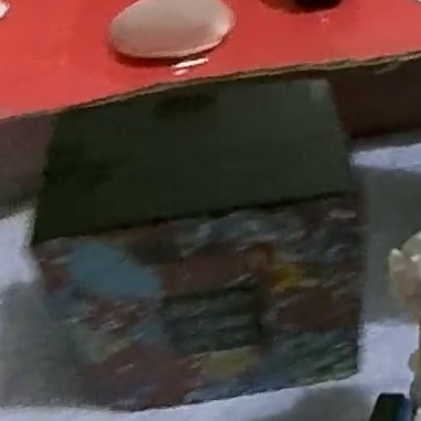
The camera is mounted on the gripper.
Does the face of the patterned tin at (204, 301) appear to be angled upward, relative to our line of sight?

no

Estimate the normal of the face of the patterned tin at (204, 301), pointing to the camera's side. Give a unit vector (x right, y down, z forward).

x=0.05, y=0.68, z=-0.73

